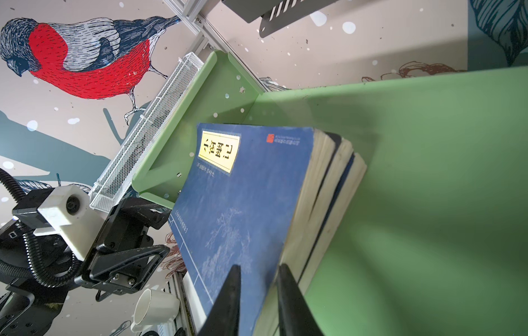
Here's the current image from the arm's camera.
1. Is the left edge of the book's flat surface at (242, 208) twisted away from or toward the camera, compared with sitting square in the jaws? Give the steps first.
Normal (right, down, forward): [-0.73, -0.29, -0.62]
Line between the fingertips: [1.00, 0.00, 0.04]
Result: away
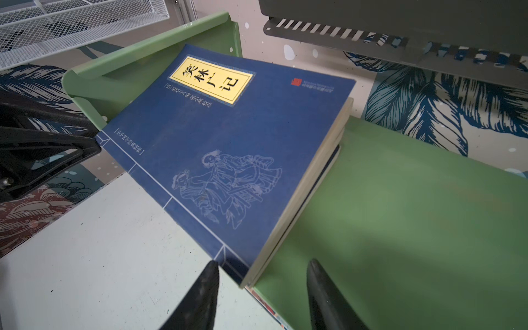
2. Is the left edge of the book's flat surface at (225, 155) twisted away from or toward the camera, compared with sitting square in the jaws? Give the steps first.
Normal (right, down, forward): [-0.26, -0.43, -0.86]
Line between the fingertips: [1.00, 0.00, 0.01]
Result: away
